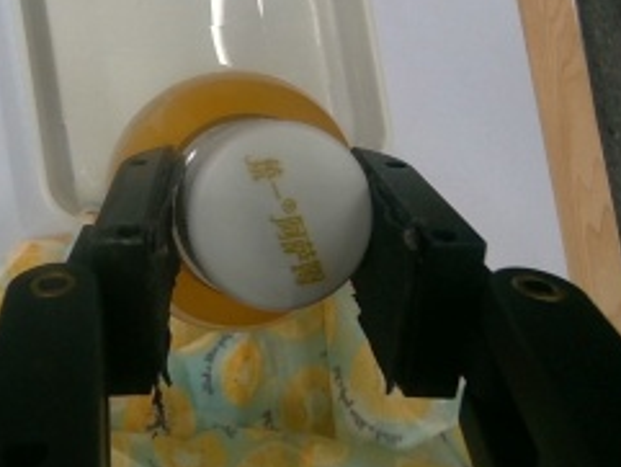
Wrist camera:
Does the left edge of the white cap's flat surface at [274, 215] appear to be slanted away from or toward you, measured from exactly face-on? Toward me.
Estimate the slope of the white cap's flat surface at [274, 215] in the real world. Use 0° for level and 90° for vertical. 10°.
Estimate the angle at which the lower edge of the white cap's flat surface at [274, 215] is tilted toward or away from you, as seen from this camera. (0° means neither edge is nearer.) Away from me by 1°.
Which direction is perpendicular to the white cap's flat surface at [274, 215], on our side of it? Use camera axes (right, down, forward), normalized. (0.25, 0.04, -0.97)
